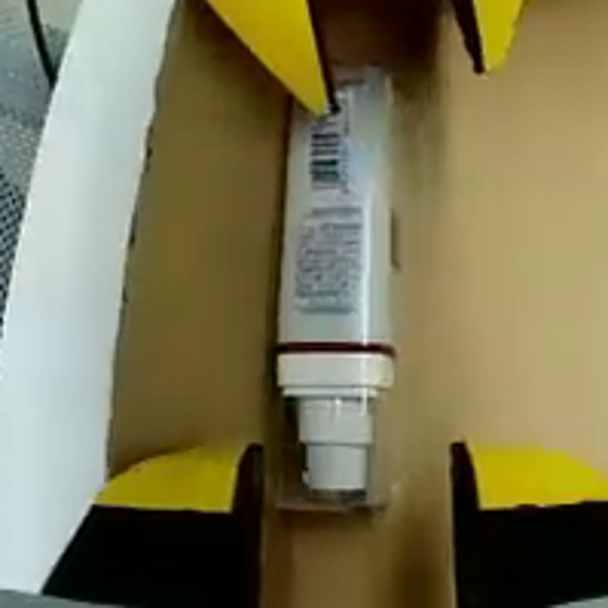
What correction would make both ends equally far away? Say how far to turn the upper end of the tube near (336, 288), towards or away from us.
Turn it 12 deg towards us.

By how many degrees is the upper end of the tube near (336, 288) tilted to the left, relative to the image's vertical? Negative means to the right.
-3

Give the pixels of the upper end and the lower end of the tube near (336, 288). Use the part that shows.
(346, 69) and (326, 505)

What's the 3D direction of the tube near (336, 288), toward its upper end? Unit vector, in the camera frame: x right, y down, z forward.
(0.06, -0.98, 0.16)

